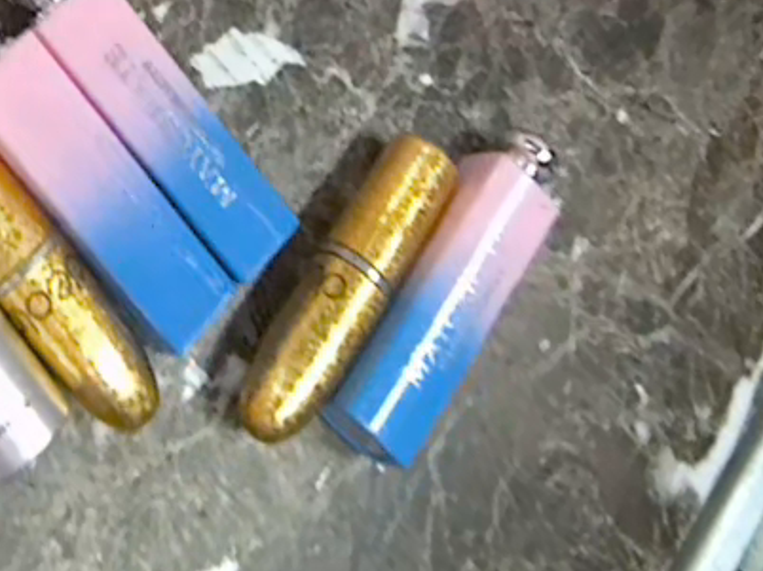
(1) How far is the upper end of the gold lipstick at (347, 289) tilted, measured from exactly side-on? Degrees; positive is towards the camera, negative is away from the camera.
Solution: -15
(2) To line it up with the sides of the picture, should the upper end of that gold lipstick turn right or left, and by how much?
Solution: Turn it left by 31°.
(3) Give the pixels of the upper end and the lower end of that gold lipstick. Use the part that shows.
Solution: (434, 144) and (258, 438)
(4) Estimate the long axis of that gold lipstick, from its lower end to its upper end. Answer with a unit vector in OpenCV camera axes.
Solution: x=0.52, y=-0.81, z=0.28
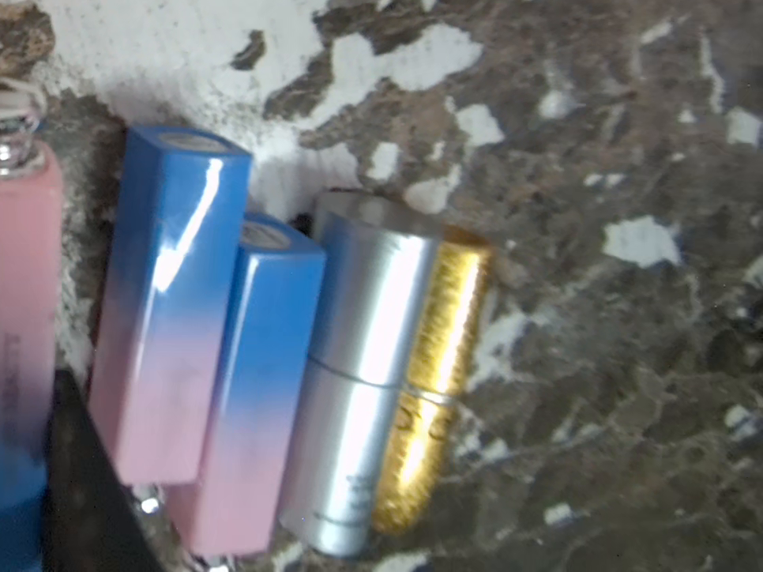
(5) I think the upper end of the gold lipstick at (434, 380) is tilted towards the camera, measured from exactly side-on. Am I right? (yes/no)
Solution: Yes.
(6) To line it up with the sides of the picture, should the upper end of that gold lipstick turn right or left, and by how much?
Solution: Turn it left by 14°.
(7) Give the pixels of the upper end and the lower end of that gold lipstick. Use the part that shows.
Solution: (472, 231) and (393, 540)
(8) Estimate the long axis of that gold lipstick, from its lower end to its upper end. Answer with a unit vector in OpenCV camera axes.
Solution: x=0.26, y=-0.90, z=-0.34
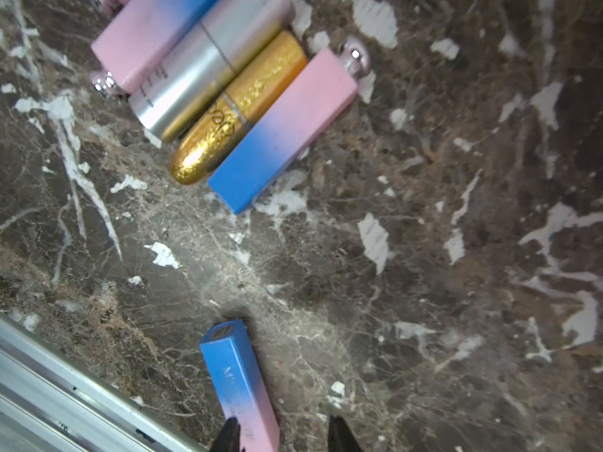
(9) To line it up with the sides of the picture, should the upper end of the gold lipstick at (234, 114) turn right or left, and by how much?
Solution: Turn it left by 40°.
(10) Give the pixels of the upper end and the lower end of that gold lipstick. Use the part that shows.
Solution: (296, 39) and (178, 181)
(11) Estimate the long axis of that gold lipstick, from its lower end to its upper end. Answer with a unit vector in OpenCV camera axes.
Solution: x=0.73, y=-0.68, z=-0.10
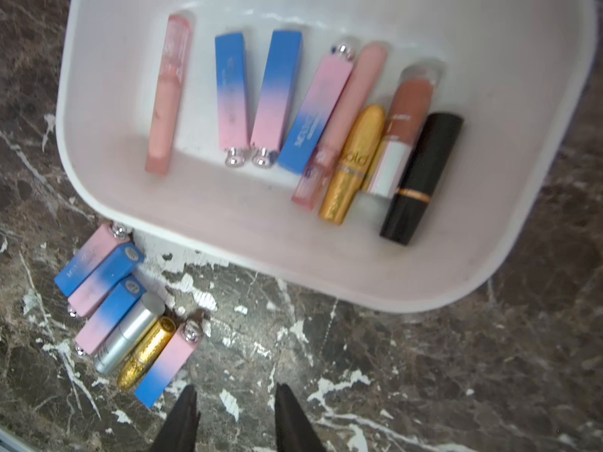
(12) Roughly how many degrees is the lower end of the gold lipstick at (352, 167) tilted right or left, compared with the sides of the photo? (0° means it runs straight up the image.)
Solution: Left by 22°.
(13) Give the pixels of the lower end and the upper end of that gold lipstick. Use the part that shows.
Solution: (330, 222) and (377, 105)
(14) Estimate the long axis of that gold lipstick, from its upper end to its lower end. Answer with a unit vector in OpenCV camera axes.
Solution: x=-0.36, y=0.92, z=0.14
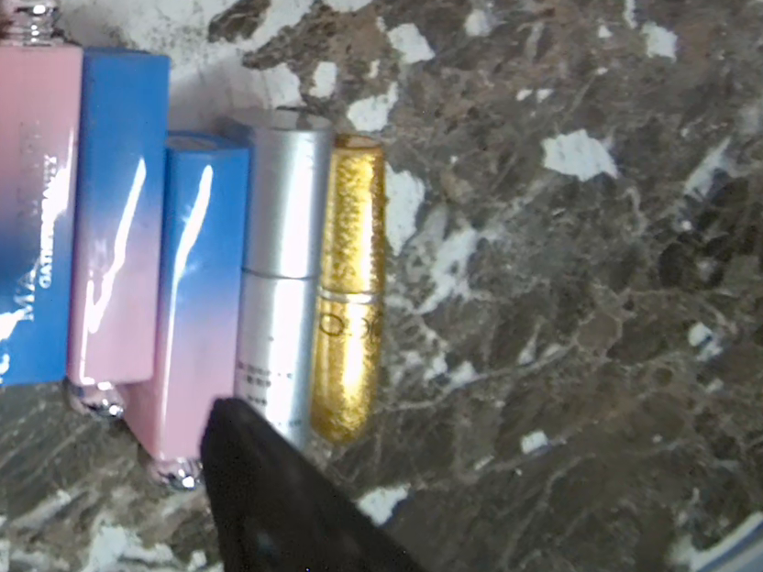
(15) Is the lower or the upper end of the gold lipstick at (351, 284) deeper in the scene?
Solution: Lower.
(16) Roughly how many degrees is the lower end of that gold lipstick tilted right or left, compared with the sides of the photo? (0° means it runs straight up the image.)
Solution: Left by 3°.
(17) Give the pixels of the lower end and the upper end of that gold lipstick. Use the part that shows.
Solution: (342, 445) and (359, 135)
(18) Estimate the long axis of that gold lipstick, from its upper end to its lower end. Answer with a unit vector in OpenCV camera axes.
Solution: x=-0.12, y=0.91, z=0.39
